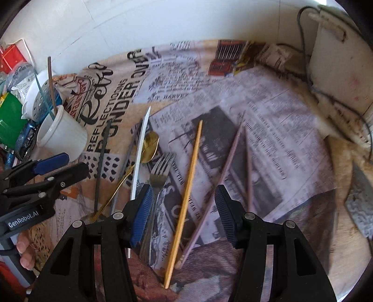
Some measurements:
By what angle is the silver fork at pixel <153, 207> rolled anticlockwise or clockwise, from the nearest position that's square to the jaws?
Clockwise by 11°

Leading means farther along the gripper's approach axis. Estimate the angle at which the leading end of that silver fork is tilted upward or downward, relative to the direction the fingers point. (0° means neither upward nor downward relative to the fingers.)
Upward by 52°

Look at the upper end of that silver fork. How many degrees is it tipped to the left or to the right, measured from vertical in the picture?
To the right by 11°

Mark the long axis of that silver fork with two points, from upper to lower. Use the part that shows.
<164, 150> and <143, 262>

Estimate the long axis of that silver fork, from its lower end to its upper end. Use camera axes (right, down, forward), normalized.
(0.15, -0.91, 0.40)

